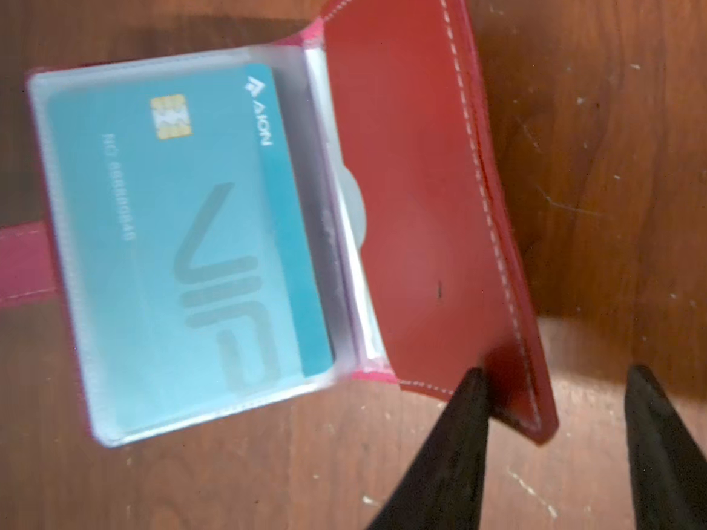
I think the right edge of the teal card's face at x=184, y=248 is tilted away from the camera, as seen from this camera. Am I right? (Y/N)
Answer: N
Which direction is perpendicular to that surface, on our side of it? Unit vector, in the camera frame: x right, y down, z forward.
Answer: (-0.25, 0.19, -0.95)
